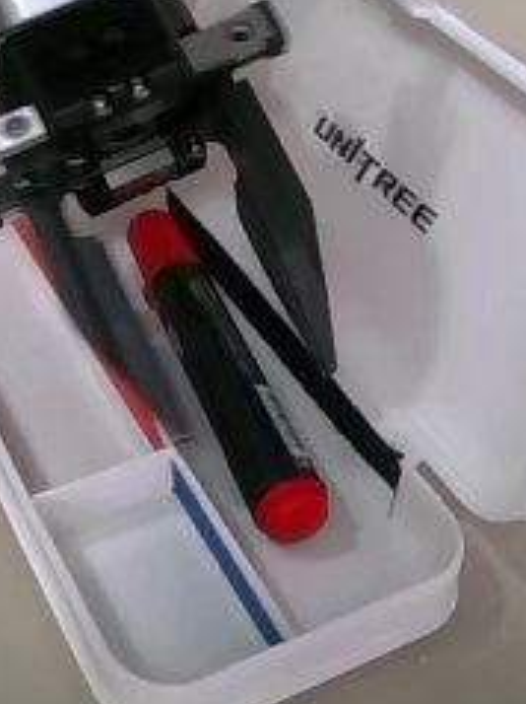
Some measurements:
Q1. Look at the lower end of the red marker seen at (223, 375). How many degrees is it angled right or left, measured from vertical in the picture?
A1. 27° right

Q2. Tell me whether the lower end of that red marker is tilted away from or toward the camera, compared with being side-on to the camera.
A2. Toward

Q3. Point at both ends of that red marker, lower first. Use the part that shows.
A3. (306, 538) and (142, 214)

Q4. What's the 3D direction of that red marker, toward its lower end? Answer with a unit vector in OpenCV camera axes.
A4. (0.36, 0.65, -0.67)

